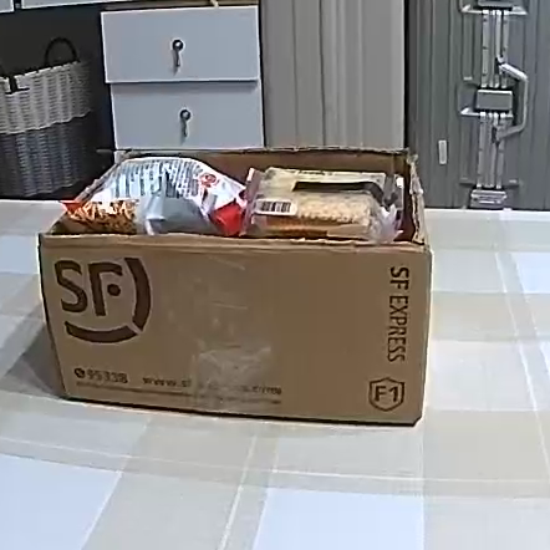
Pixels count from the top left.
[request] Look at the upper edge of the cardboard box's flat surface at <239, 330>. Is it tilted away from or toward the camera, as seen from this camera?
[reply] Toward.
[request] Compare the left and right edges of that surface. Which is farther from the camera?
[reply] Left.
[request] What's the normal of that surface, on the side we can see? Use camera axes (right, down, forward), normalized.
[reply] x=-0.17, y=0.40, z=-0.90
